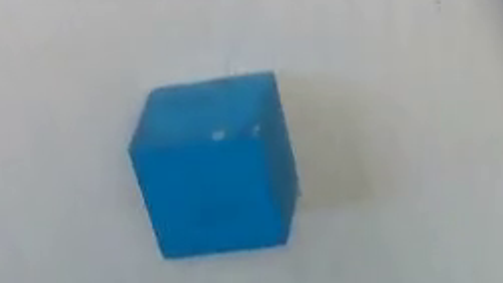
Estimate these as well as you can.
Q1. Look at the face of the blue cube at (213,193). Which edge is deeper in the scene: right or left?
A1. Left

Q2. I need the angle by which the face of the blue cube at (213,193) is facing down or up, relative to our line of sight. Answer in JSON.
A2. {"direction": "down", "degrees": 31}

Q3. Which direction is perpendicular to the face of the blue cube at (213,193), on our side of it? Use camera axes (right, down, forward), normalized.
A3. x=-0.17, y=0.47, z=-0.87

